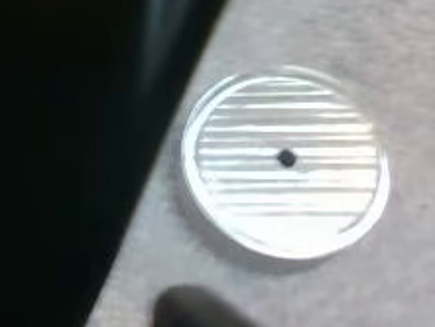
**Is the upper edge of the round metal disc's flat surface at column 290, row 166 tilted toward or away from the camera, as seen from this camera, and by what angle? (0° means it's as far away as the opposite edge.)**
Away by 13 deg.

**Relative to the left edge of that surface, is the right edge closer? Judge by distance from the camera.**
No.

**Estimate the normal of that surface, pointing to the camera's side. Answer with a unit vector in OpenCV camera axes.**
[0.13, -0.23, -0.96]

